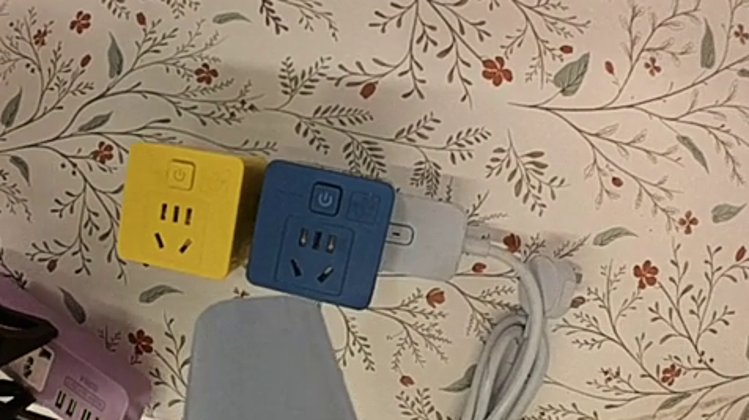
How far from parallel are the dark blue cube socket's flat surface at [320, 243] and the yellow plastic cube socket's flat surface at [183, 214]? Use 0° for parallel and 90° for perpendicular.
2 deg.
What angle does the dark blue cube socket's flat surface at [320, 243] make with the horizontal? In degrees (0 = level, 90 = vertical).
1 deg.
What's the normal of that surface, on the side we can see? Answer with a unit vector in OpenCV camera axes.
[-0.03, 0.07, -1.00]
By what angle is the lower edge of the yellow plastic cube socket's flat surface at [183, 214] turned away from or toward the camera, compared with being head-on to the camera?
Away from the camera by 6 deg.
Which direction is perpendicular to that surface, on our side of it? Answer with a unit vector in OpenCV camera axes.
[-0.01, 0.09, -1.00]
